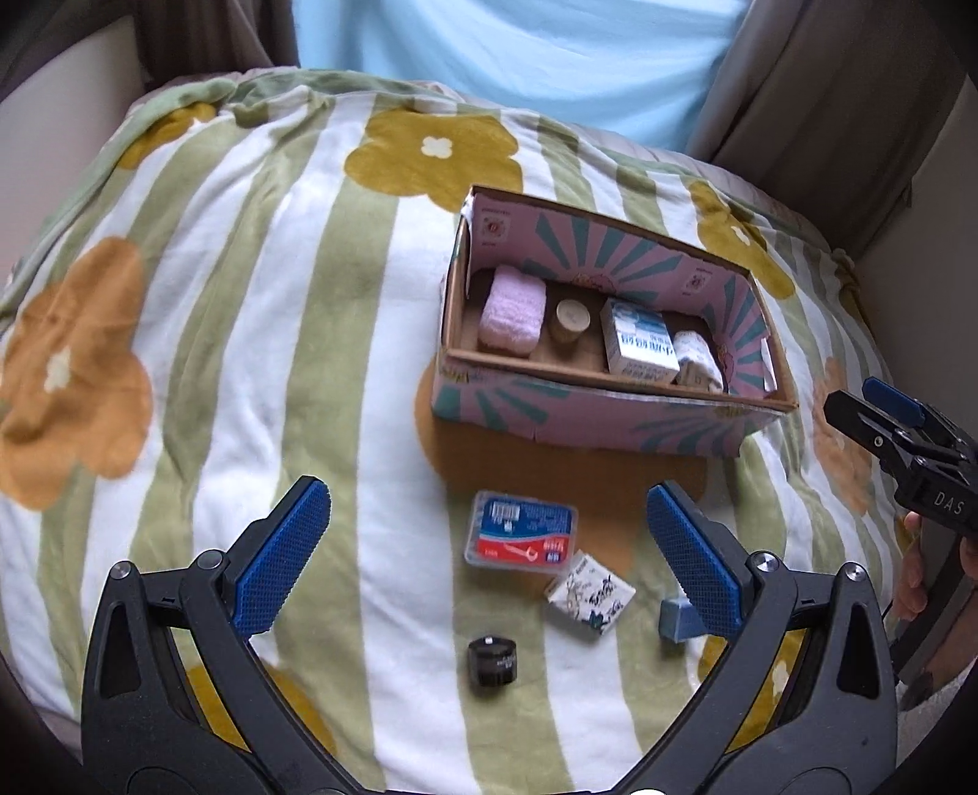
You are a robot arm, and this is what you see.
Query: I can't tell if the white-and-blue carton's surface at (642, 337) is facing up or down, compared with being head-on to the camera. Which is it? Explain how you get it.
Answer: Normal (right, down, forward): (0.21, -0.57, -0.79)
Result: up
